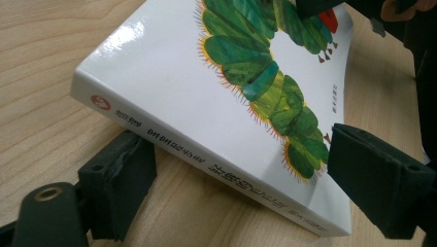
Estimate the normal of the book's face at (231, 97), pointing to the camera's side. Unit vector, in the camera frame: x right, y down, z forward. (0.49, -0.33, -0.81)
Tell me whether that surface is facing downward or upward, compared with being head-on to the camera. up
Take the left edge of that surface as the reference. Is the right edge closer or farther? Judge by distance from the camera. farther
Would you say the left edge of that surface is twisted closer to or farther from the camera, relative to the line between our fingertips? closer
